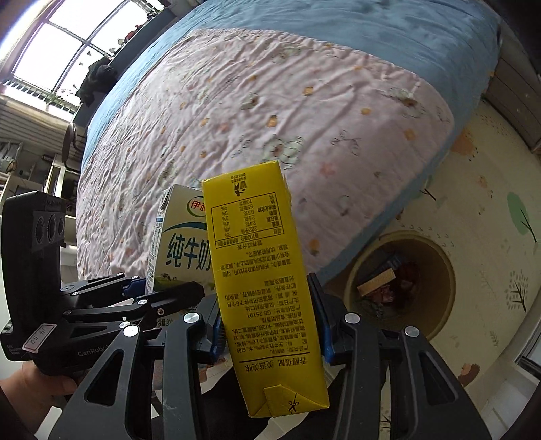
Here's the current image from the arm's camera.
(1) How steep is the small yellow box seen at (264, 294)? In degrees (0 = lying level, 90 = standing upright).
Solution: 2°
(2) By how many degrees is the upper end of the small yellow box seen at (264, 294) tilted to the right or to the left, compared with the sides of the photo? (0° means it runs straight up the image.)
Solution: Left by 12°
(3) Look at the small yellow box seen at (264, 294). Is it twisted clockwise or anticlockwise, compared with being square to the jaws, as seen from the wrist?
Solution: Anticlockwise
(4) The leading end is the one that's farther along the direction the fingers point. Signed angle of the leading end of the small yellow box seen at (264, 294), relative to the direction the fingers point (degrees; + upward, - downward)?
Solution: 61
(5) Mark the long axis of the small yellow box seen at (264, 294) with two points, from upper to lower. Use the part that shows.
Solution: (239, 167) and (294, 416)
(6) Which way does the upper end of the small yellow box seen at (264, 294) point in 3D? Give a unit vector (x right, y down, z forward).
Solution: (-0.21, -0.94, 0.26)
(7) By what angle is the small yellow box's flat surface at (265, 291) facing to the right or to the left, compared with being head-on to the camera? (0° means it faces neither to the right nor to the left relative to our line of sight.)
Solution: Left by 6°
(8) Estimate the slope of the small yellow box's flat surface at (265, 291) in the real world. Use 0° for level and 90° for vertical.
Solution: 20°
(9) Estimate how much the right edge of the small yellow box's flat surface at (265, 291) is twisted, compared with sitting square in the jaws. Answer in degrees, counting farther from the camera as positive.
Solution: -5
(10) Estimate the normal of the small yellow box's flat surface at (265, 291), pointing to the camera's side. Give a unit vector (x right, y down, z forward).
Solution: (-0.08, -0.25, -0.96)
